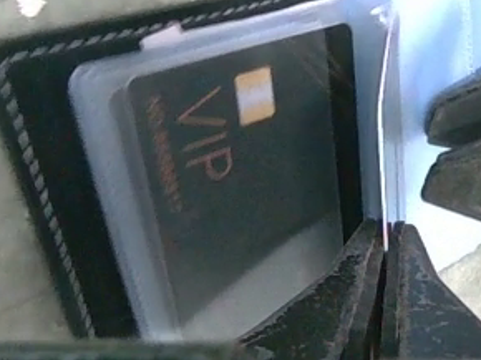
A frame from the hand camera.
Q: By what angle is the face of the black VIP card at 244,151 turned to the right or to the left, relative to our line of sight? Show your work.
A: Normal (right, down, forward): [0.54, 0.32, -0.78]
Result: Right by 34°
